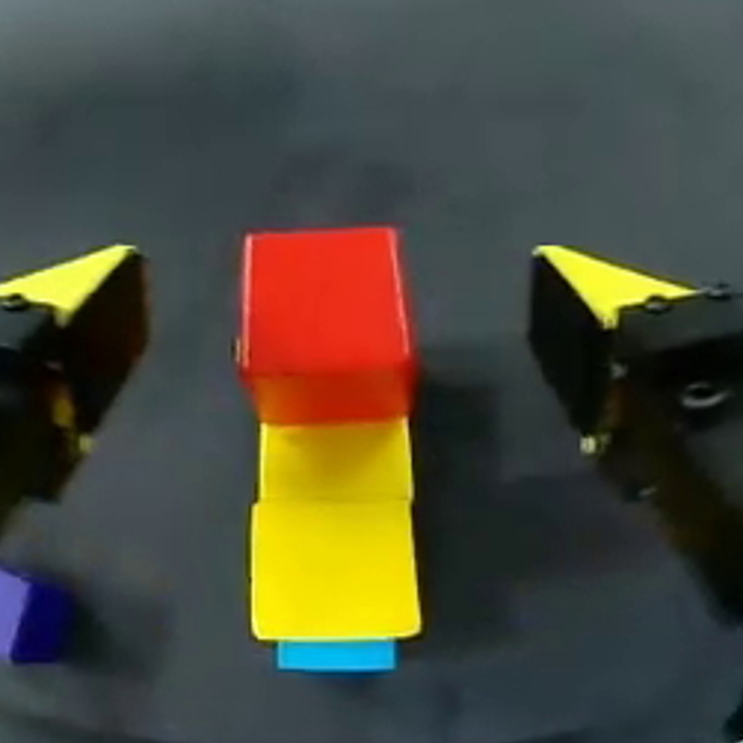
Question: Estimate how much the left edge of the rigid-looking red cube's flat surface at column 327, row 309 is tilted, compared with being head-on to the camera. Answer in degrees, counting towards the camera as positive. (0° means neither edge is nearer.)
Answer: -5

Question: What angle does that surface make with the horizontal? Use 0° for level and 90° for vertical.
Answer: 1 deg

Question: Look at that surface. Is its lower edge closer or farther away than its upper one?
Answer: Closer

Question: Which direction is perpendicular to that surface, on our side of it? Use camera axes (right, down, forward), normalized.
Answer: (-0.02, -0.37, -0.93)

